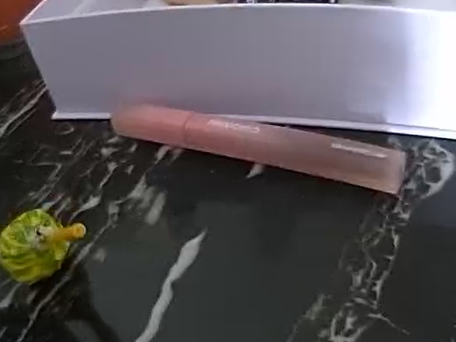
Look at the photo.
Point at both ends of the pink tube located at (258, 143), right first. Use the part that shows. (405, 177) and (110, 116)
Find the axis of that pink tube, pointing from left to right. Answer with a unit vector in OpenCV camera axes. [0.89, 0.20, -0.40]
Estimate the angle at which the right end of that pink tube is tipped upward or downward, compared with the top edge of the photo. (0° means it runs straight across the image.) 12° down
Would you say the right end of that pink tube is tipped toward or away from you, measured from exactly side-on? toward
